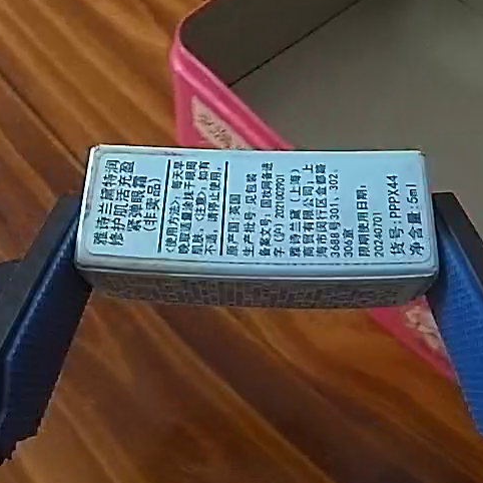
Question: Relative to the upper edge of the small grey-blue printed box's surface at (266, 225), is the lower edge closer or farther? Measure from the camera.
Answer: Closer.

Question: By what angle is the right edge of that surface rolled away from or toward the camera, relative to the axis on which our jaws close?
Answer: Toward the camera by 1°.

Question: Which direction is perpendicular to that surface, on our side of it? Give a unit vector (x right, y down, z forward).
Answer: x=-0.02, y=-0.35, z=-0.94

